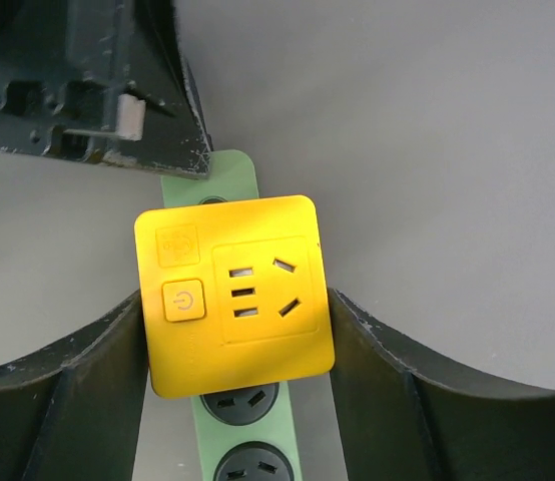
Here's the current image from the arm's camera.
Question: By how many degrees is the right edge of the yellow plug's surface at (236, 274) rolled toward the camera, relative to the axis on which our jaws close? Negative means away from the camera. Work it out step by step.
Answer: Normal (right, down, forward): [0.16, -0.09, -0.98]
Line between the fingertips: [1.00, 0.01, 0.08]
Result: -4

